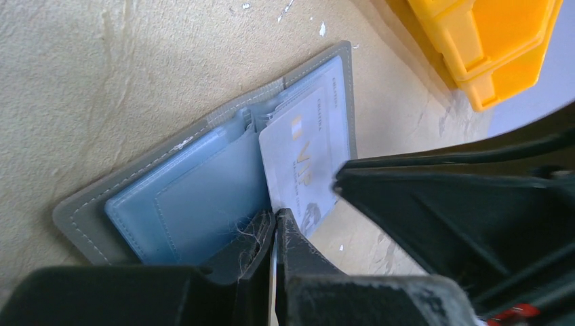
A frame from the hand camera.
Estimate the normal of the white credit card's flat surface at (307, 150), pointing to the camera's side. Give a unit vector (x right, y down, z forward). (0.79, 0.18, -0.59)
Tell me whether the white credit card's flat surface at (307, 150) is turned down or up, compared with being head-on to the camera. down
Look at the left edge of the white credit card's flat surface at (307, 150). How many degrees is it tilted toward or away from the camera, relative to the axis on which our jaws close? toward the camera by 53°
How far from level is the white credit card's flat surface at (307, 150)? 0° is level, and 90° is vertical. 6°
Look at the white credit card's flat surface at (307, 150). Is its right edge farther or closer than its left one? farther
